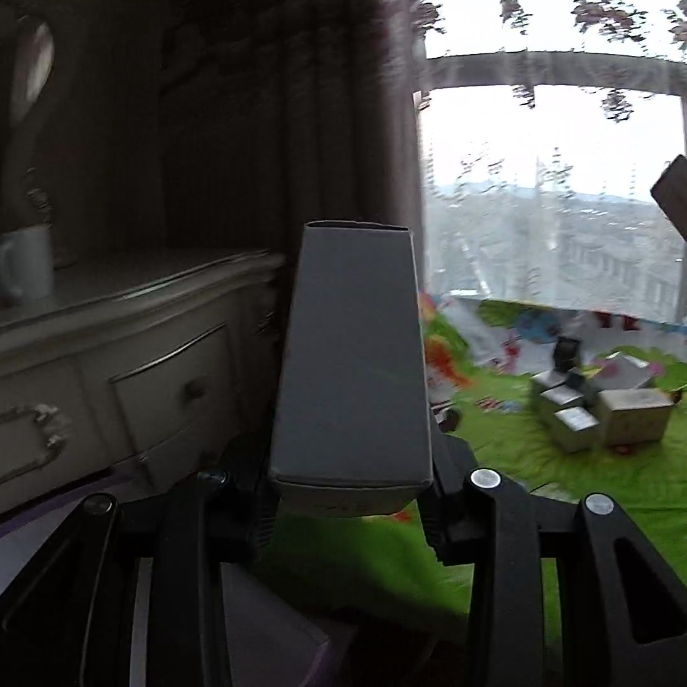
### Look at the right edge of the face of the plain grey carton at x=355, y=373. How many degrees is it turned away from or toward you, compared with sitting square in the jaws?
1 deg away

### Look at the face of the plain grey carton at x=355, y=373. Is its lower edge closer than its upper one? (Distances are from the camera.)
yes

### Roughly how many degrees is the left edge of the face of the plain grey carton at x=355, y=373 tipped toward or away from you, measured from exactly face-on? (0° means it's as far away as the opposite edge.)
3 deg toward

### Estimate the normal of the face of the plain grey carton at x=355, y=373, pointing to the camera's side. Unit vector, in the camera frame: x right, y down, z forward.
[0.02, -0.53, -0.85]

